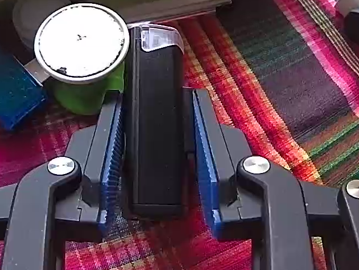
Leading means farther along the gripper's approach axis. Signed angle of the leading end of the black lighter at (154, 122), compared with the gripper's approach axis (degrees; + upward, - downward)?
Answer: 38
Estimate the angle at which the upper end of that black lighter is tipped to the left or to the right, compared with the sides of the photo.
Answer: To the left by 1°
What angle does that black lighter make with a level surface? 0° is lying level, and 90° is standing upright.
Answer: 3°
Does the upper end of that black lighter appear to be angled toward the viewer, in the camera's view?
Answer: No
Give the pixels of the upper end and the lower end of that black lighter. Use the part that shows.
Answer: (151, 24) and (156, 218)
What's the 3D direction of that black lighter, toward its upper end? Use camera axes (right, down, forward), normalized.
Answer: [-0.06, -0.96, 0.28]
